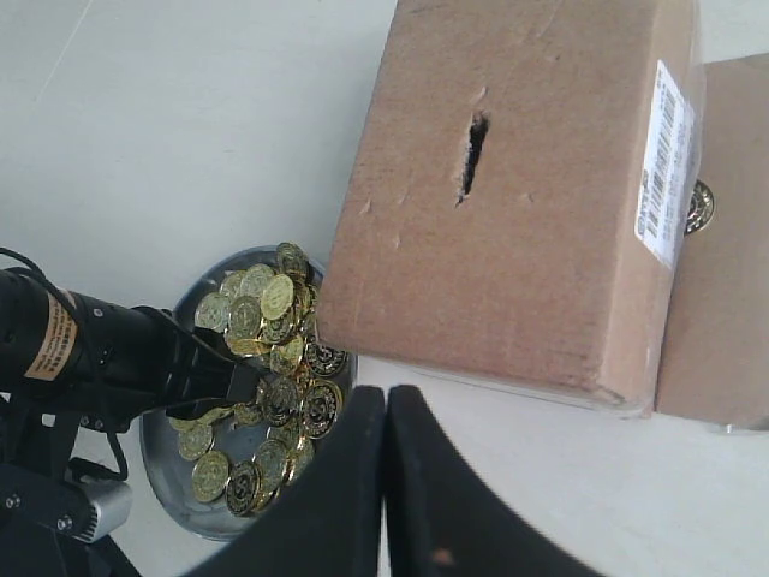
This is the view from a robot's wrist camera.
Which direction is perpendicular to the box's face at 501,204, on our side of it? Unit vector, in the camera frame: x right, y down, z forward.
[-0.51, -0.29, -0.81]
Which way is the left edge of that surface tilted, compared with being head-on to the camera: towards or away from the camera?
away
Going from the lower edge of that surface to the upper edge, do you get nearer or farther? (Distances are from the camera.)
farther
